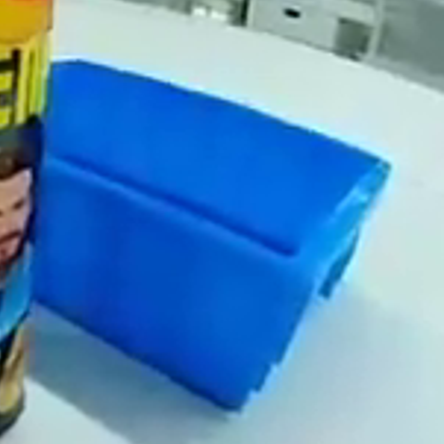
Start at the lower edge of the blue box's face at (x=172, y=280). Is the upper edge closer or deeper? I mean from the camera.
Closer
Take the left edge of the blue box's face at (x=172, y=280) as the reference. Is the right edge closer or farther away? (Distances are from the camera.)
Closer
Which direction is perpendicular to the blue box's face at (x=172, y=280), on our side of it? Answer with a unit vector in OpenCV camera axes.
x=-0.44, y=0.36, z=-0.82
